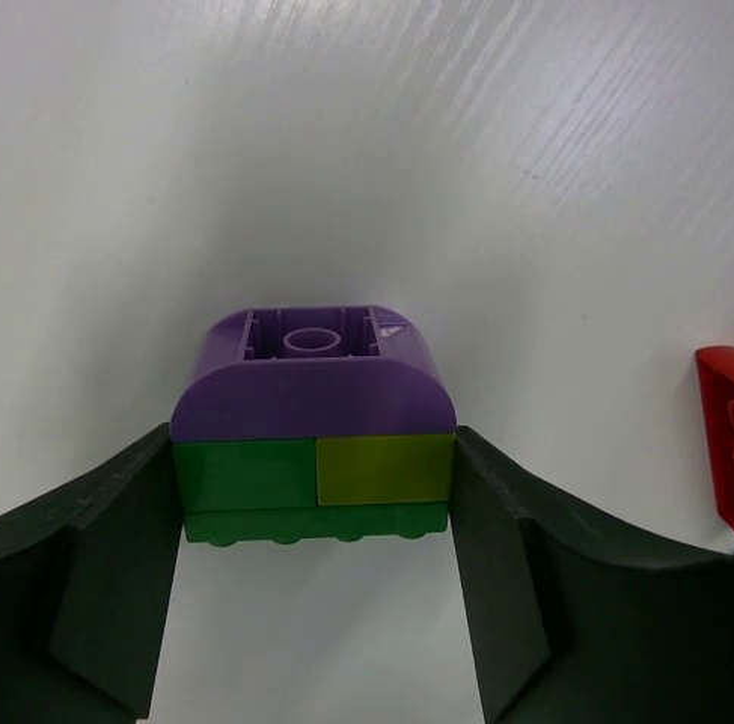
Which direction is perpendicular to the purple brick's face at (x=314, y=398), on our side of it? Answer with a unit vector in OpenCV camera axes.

[0.09, 0.34, -0.94]

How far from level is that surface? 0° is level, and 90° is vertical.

6°

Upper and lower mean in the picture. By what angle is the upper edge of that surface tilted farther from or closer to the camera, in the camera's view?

Closer by 23°

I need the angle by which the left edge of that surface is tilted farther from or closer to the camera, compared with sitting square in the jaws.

Closer by 3°

